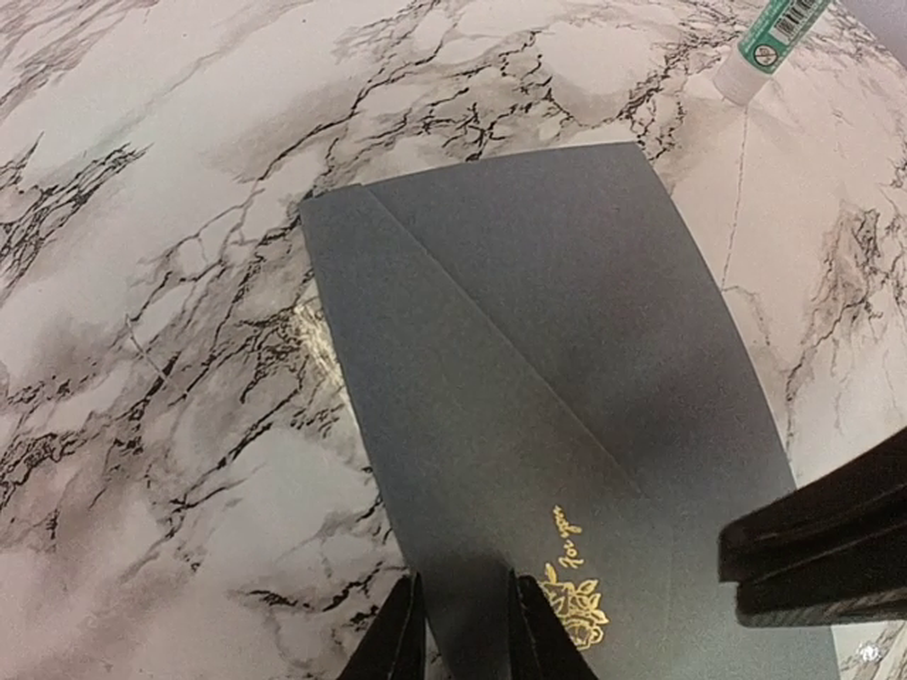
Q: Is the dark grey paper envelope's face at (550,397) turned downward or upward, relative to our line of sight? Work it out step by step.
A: Normal (right, down, forward): x=0.11, y=-0.32, z=-0.94
Result: upward
